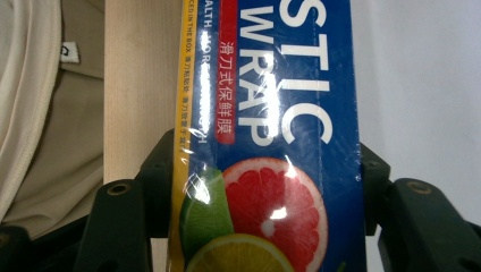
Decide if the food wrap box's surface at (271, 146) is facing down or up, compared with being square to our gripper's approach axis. up
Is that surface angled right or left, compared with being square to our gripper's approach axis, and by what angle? left by 1 degree
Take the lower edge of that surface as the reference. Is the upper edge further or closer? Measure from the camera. further
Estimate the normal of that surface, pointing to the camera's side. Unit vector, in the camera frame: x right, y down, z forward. x=0.00, y=-0.18, z=-0.98
